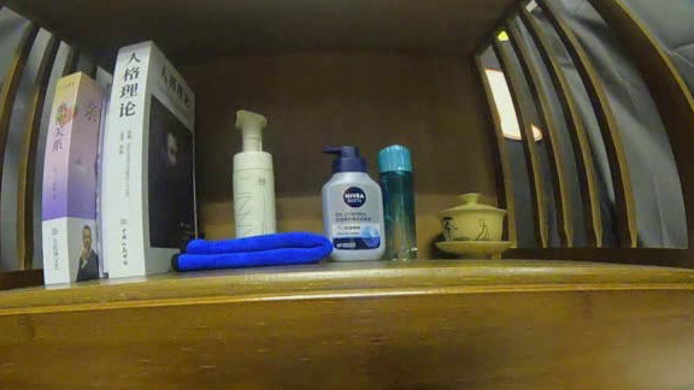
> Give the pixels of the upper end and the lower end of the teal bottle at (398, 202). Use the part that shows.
(392, 145) and (402, 260)
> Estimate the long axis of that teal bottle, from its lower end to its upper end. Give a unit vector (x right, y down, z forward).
x=-0.07, y=-0.99, z=0.11
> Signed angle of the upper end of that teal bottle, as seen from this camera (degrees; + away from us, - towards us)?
5
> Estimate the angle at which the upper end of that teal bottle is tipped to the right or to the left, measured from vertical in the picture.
left by 5°
